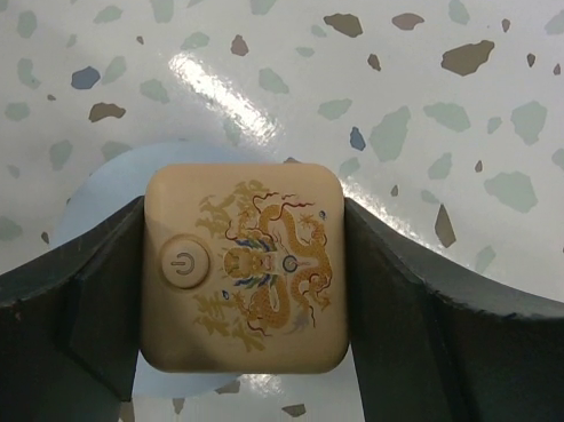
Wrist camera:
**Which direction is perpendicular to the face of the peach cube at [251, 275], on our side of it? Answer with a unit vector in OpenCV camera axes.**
[0.05, -0.08, -1.00]

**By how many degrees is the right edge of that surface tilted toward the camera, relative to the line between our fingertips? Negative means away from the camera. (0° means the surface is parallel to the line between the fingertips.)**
1

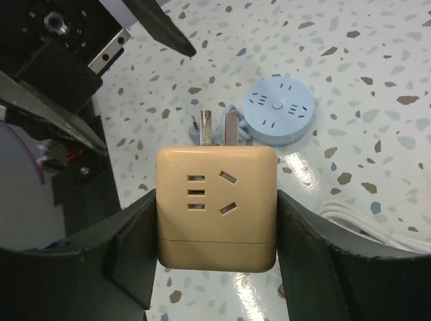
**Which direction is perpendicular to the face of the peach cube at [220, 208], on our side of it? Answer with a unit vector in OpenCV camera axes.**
[-0.12, 0.00, -0.99]

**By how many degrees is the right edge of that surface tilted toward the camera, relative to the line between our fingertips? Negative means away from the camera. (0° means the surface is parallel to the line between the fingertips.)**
5

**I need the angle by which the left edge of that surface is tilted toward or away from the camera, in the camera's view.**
away from the camera by 6 degrees

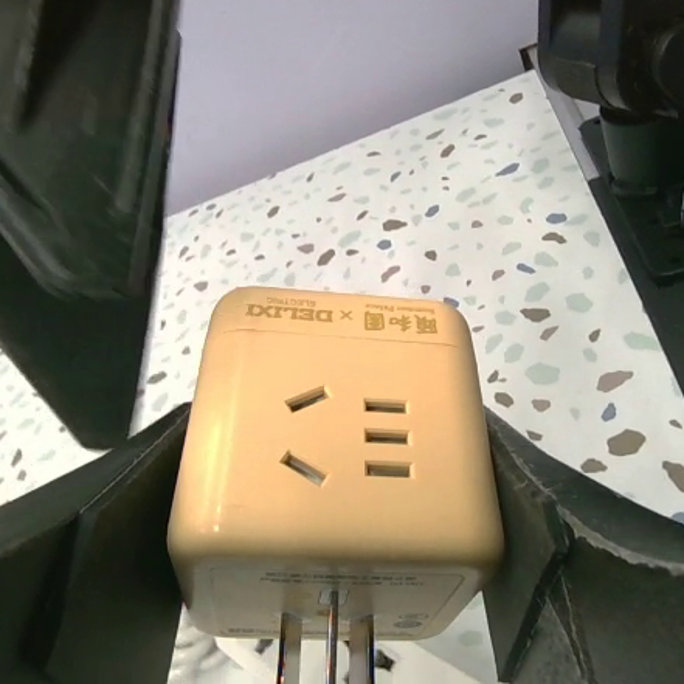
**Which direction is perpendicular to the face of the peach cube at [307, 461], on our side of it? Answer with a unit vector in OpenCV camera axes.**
[0.09, -0.60, -0.79]

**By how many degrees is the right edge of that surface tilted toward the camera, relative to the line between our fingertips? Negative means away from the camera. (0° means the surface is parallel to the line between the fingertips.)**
-6

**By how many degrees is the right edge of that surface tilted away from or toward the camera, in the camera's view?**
away from the camera by 2 degrees

